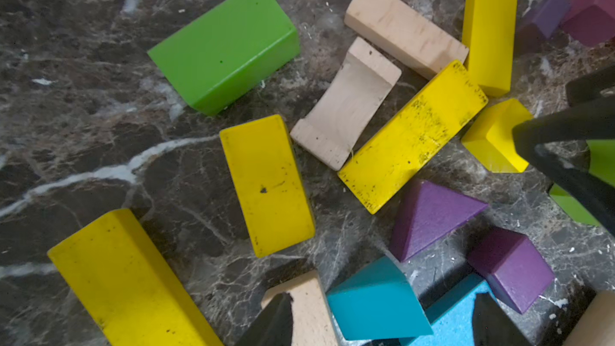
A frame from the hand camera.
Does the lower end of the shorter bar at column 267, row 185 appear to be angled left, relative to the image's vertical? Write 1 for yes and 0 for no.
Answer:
0
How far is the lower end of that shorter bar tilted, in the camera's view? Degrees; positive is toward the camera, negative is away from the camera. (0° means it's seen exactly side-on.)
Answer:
1
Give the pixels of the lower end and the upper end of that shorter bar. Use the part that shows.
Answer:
column 286, row 248 and column 249, row 121
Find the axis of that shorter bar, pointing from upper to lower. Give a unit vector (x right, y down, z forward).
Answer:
[0.30, 0.95, -0.02]
